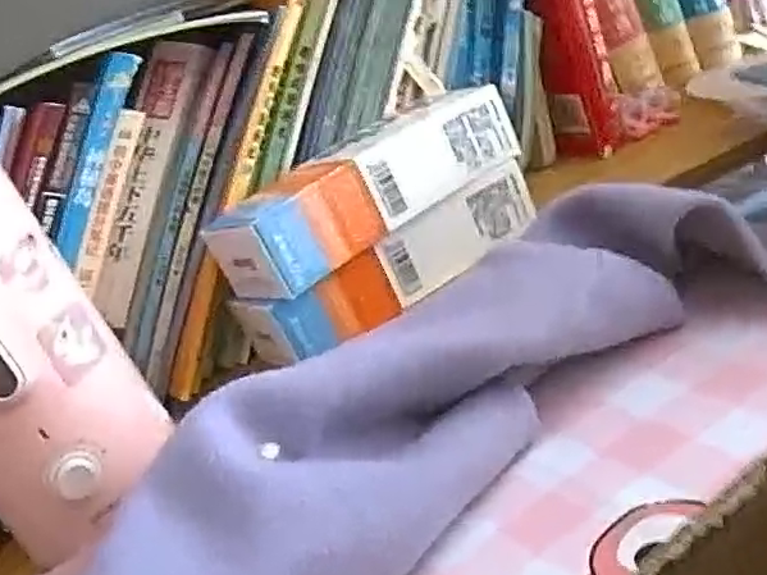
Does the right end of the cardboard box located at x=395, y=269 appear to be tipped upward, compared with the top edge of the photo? yep
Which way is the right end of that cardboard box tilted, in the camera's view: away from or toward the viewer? away
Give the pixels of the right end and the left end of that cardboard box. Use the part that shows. x=532, y=186 and x=263, y=360
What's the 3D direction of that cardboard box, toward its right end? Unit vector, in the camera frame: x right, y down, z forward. (0.76, -0.53, 0.38)
